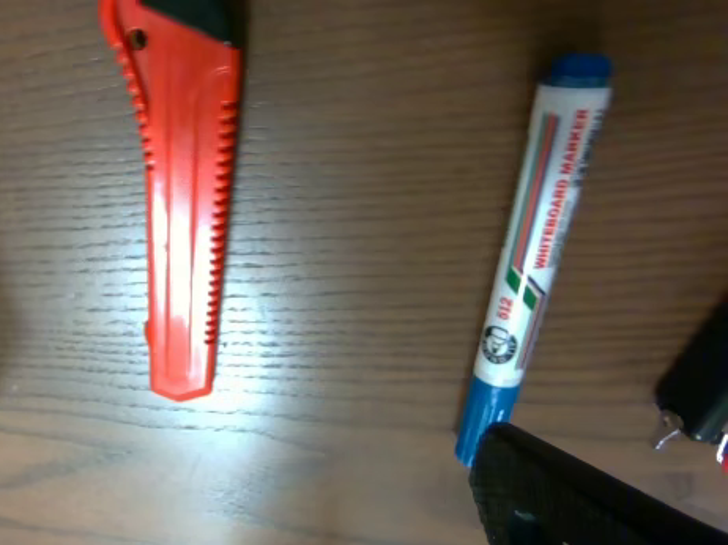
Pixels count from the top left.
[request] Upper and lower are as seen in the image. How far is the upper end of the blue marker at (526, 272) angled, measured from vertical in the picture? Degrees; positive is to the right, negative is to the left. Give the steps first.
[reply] Ends: upper (586, 55); lower (471, 467)
Result: 16
